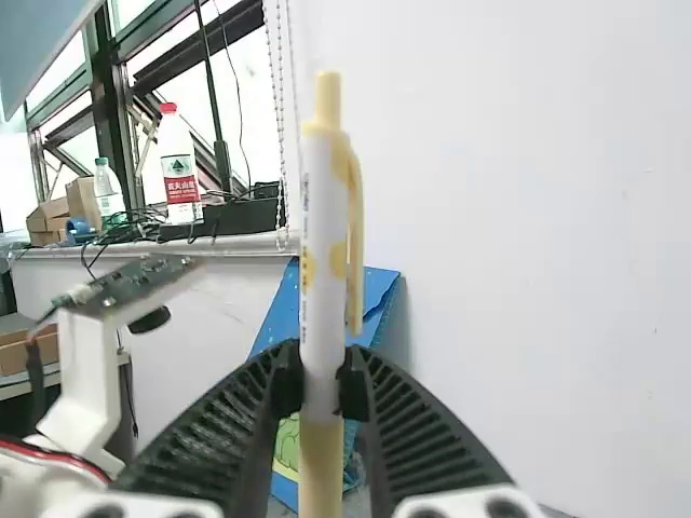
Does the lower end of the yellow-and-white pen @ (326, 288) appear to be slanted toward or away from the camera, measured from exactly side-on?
away

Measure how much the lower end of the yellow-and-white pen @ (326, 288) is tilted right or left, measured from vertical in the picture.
left by 2 deg

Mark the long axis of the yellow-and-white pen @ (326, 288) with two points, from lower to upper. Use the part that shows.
(318, 517) and (333, 71)

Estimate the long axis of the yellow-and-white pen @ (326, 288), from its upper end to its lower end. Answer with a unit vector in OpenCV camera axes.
x=-0.04, y=0.99, z=0.12

